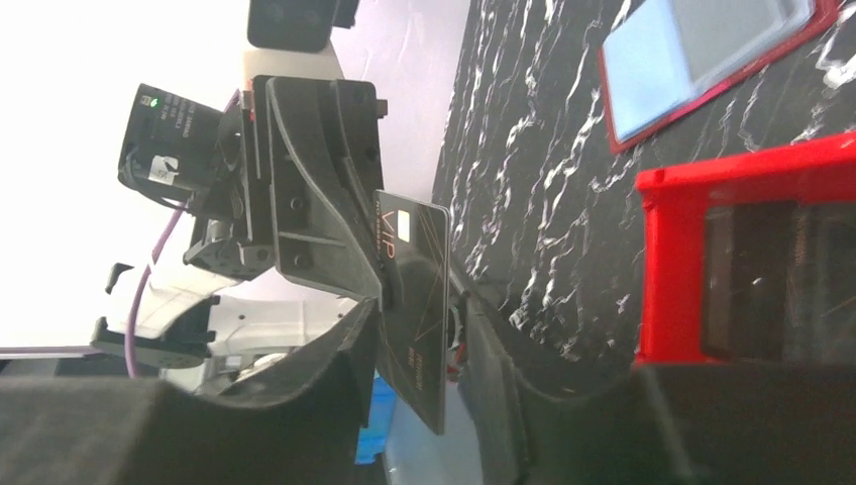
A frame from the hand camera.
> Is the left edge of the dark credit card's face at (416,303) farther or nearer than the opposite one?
farther
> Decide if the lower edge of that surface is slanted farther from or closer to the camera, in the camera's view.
farther
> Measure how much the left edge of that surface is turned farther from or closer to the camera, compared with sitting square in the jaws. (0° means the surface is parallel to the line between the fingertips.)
farther by 59°
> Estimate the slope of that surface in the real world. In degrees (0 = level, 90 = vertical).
17°
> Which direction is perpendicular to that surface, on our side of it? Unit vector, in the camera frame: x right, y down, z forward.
(-0.85, 0.11, -0.51)
